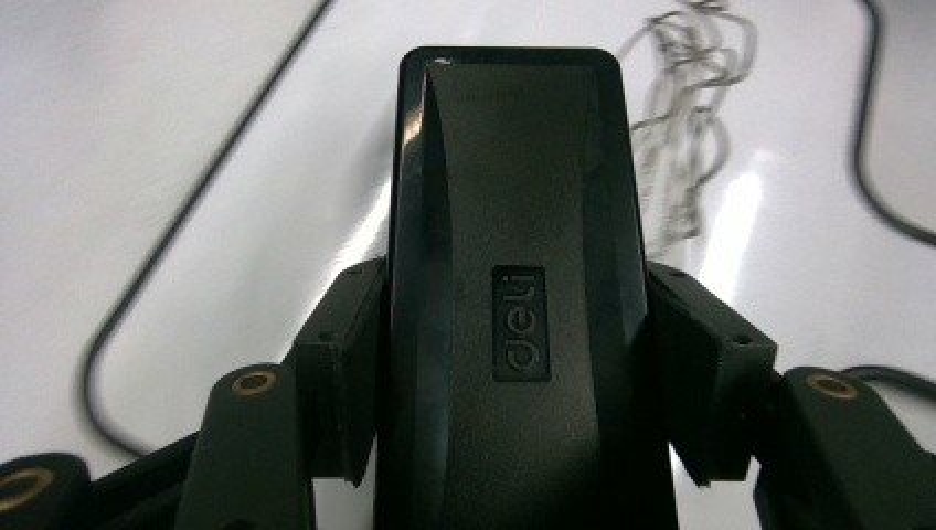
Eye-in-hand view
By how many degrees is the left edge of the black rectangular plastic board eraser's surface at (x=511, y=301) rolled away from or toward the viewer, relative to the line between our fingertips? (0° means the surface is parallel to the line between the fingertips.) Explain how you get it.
Normal (right, down, forward): [0.02, -0.31, -0.95]
Line between the fingertips: [1.00, 0.00, 0.00]
Result: 1° toward
